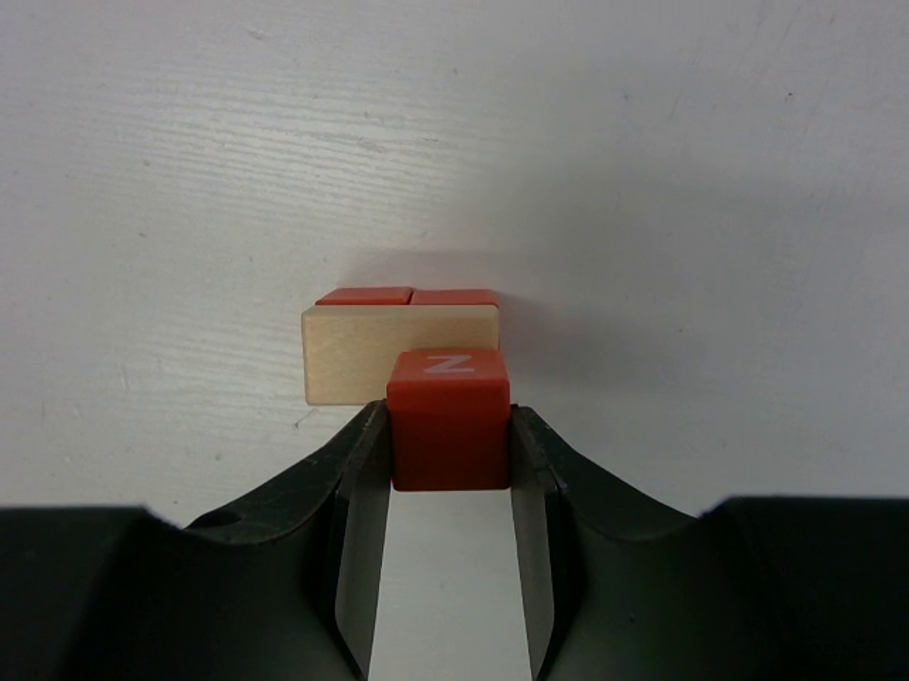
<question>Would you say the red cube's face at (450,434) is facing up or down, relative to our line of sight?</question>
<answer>Down</answer>
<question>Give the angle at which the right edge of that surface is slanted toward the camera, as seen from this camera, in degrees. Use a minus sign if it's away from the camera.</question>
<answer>1</answer>
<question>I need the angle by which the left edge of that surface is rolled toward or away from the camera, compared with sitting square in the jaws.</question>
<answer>0°</answer>
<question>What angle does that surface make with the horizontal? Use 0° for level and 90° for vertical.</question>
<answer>3°</answer>
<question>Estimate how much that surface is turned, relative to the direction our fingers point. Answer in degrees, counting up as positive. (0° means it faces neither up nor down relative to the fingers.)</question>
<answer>38</answer>
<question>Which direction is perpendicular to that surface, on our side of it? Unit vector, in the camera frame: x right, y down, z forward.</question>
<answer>(0.00, 0.19, -0.98)</answer>
